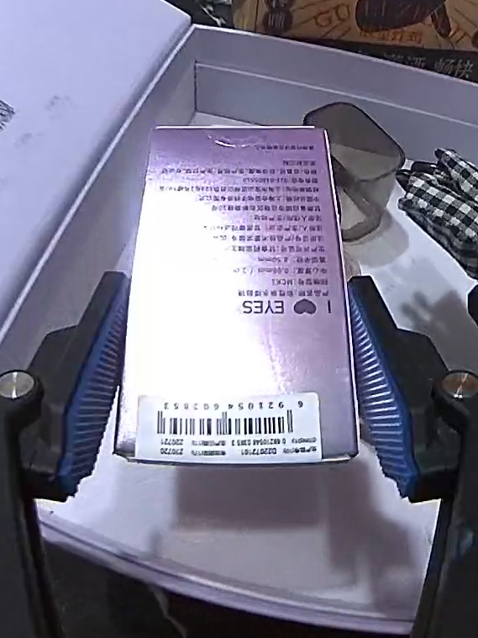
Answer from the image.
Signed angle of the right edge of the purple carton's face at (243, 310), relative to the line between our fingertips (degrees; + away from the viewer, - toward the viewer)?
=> 0
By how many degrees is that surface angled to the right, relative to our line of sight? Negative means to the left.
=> 2
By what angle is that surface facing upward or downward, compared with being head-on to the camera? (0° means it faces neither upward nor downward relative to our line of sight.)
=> upward by 22°
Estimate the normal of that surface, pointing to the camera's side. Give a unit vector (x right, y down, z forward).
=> x=0.03, y=-0.35, z=-0.93
